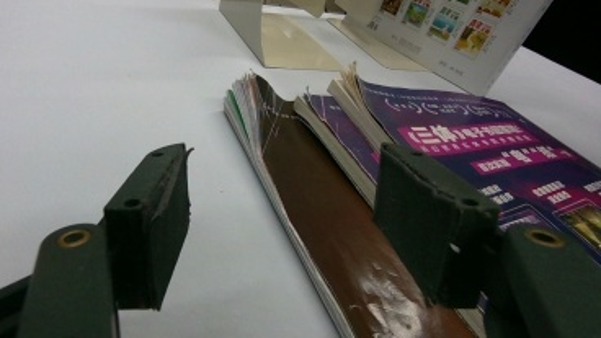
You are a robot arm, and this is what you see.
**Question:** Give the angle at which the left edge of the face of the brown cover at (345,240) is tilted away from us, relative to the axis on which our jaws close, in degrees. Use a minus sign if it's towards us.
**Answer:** -14

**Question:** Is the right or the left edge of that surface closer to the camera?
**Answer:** Left.

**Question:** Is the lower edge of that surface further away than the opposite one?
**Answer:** No.

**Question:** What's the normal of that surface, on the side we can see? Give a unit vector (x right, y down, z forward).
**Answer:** [0.33, -0.73, -0.60]

